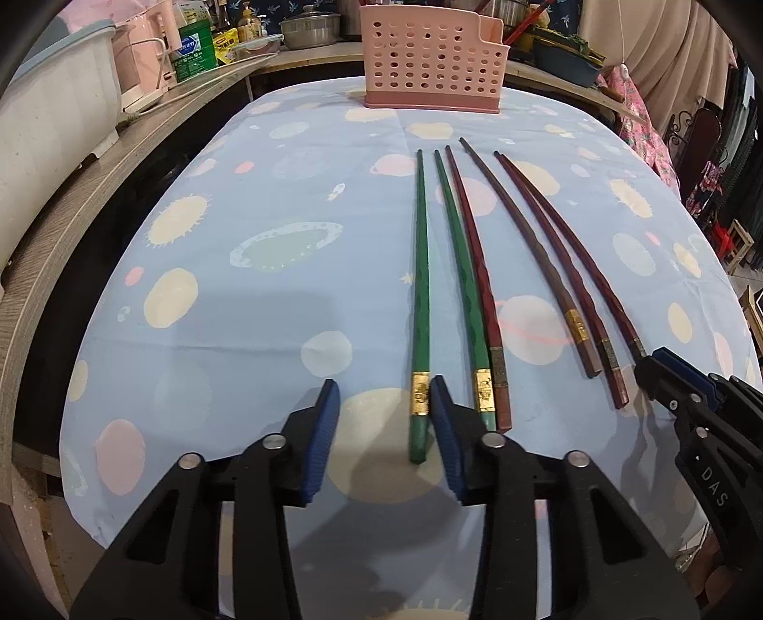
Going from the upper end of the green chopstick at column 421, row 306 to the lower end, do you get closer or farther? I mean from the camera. closer
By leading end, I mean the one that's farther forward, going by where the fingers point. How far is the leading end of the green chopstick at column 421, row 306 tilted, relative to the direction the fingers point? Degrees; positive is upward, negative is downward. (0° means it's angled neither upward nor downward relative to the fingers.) 43
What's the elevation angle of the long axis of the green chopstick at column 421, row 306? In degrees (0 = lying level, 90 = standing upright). 0 degrees
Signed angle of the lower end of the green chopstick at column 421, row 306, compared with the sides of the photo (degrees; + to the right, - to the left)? 0
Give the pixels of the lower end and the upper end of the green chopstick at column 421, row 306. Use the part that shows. column 416, row 463 and column 418, row 150
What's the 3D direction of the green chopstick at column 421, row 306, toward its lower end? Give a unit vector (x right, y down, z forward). x=-0.08, y=0.85, z=-0.52
